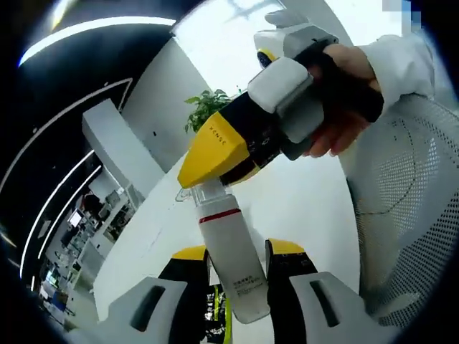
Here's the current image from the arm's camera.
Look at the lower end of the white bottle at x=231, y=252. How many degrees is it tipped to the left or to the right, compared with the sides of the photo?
21 deg right
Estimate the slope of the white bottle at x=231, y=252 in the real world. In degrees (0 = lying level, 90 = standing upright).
39 deg
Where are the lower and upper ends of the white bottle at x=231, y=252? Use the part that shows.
x=259, y=319 and x=207, y=181
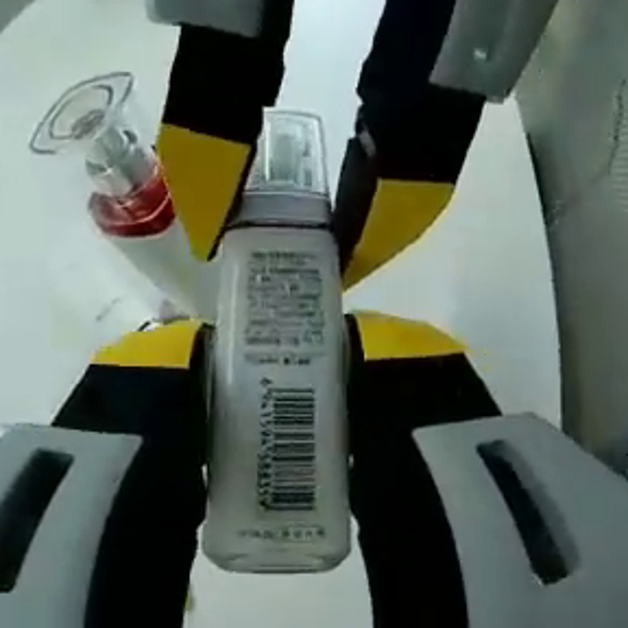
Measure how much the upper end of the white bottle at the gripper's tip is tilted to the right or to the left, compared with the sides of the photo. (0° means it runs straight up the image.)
1 deg right
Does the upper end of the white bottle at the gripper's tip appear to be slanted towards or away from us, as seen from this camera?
away
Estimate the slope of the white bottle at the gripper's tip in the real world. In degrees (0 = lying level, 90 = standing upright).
0 deg
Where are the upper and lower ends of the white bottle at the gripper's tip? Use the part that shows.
x=283, y=112 and x=274, y=572
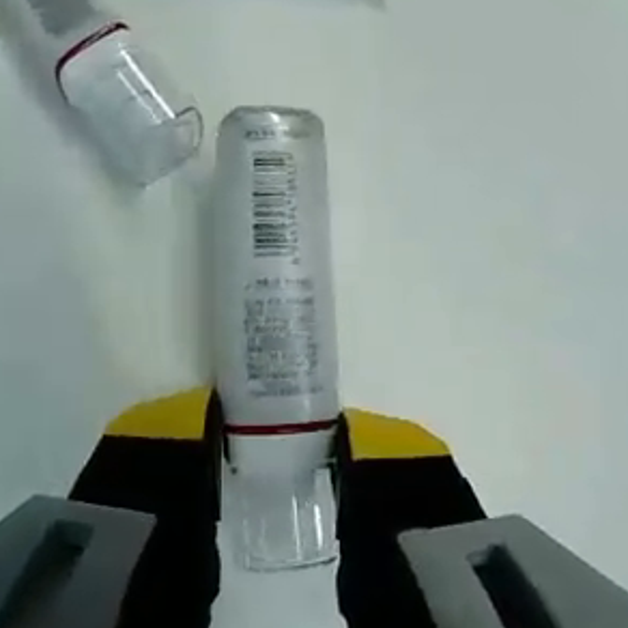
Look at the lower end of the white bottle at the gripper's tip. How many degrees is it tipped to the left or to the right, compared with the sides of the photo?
3 deg right
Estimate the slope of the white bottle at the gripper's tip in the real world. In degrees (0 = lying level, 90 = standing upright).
3 deg
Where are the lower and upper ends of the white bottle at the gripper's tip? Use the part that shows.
x=288, y=568 and x=265, y=107
